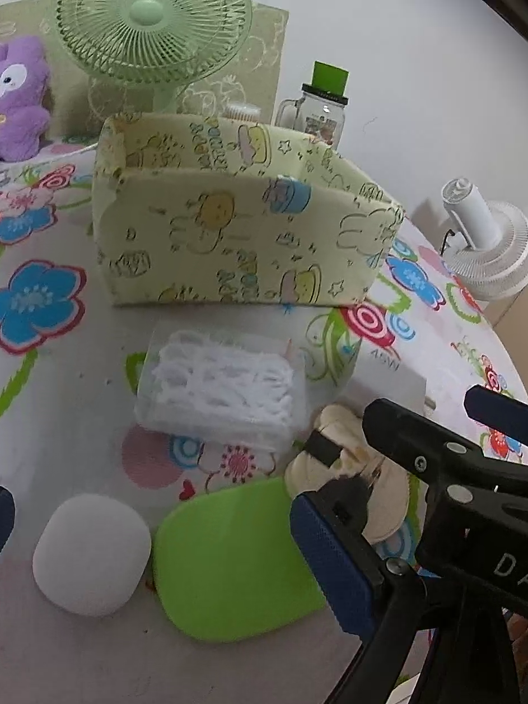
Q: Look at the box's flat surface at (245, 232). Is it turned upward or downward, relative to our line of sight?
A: down
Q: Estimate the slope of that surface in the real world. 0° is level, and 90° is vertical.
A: 88°
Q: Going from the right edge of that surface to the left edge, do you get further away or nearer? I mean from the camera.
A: nearer
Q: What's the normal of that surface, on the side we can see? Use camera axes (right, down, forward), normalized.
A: x=0.24, y=0.81, z=-0.53
